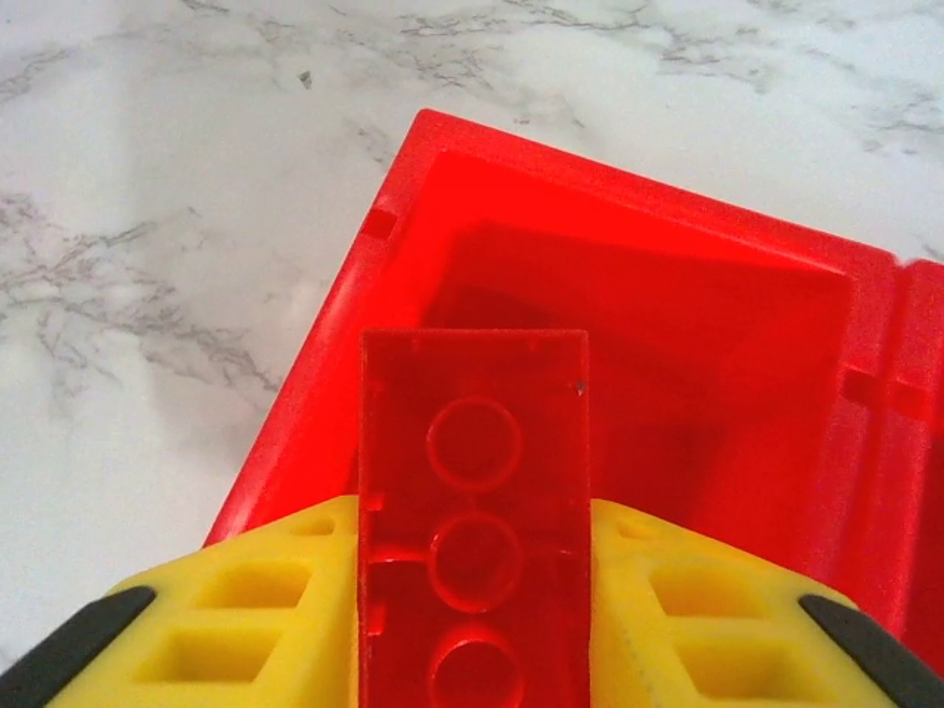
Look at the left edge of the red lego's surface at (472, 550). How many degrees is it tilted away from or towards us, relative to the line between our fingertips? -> 4 degrees towards
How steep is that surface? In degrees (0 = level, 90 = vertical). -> 13 degrees
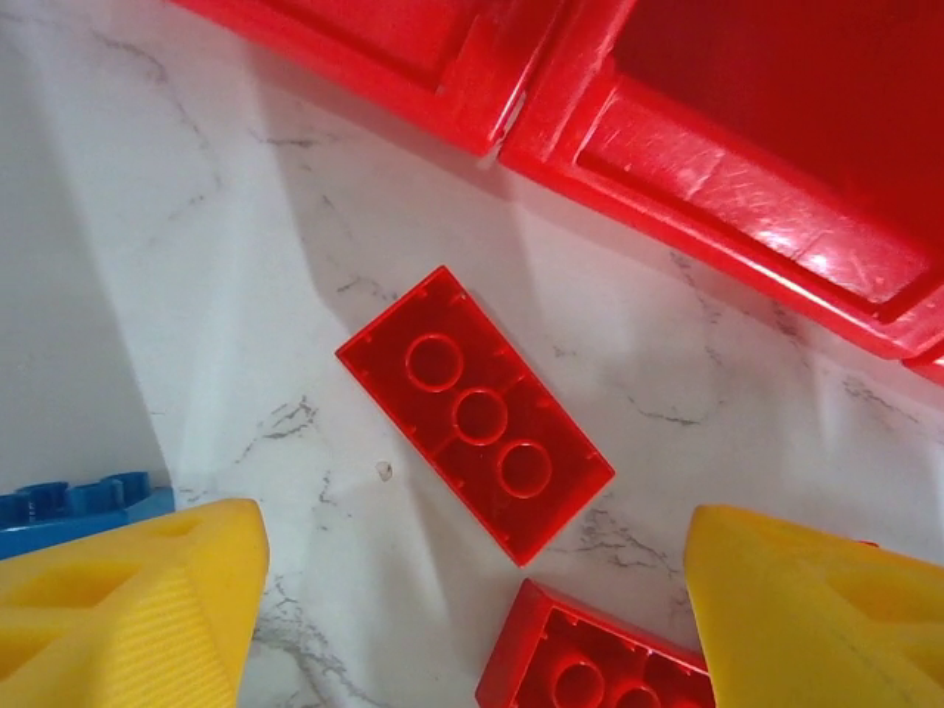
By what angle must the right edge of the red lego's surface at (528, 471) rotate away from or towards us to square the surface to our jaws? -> Turn it 11 degrees towards us
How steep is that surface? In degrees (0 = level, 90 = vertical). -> 3 degrees
